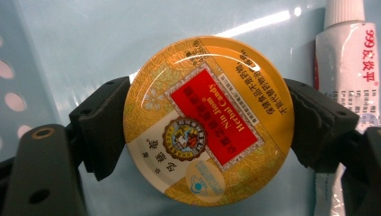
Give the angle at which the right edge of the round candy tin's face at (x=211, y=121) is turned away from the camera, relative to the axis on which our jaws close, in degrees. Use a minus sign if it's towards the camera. -2
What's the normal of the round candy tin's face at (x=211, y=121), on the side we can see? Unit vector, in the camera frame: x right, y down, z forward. x=-0.04, y=0.05, z=-1.00
